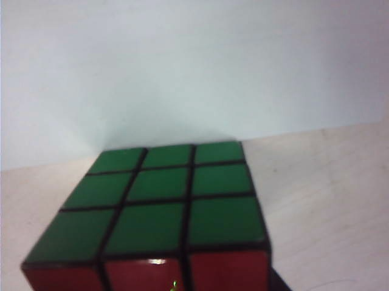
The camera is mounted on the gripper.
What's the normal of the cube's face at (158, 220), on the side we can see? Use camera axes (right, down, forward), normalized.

[-0.14, -0.88, -0.46]

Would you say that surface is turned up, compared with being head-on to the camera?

yes

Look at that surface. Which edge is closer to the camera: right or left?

the right edge

